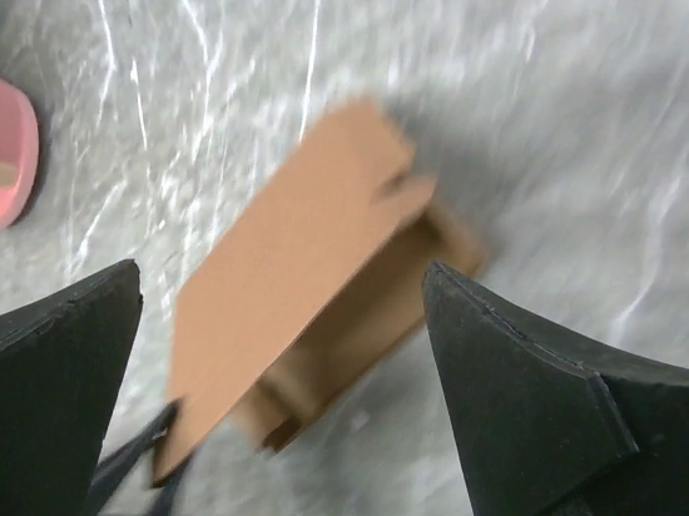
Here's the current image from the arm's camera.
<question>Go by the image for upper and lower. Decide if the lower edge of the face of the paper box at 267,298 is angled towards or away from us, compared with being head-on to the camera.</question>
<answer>Towards.</answer>
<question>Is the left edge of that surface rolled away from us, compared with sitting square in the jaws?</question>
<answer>Yes.</answer>
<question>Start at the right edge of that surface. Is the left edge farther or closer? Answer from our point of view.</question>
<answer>Farther.</answer>
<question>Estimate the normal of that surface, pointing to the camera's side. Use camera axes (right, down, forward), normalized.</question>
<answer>x=-0.68, y=-0.46, z=-0.57</answer>
